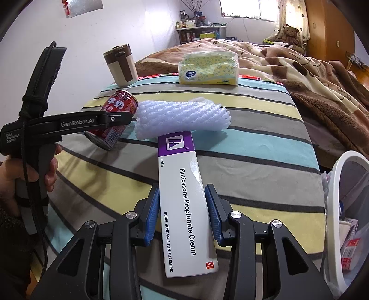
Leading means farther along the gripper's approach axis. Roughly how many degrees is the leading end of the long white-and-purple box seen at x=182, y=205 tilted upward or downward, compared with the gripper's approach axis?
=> 35° up.
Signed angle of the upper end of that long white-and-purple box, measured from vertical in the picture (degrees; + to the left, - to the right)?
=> 6
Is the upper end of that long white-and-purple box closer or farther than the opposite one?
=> Farther.
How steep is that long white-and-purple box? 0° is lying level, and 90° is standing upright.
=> 1°.
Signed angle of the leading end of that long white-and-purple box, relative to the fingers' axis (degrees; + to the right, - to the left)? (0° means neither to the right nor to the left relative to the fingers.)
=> -7
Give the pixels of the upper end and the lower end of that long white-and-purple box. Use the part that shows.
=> x=174, y=132 and x=190, y=276
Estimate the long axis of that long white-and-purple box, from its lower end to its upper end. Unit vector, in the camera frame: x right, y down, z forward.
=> x=-0.12, y=-0.74, z=0.66
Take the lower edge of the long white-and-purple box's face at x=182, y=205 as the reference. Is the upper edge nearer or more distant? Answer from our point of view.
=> More distant.
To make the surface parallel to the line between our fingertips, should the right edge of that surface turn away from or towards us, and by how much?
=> Turn it 9° away from us.
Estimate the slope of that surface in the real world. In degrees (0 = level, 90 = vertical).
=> 1°.
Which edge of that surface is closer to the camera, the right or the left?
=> Right.
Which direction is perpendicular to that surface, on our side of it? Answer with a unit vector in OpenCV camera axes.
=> x=-0.13, y=-0.65, z=-0.75
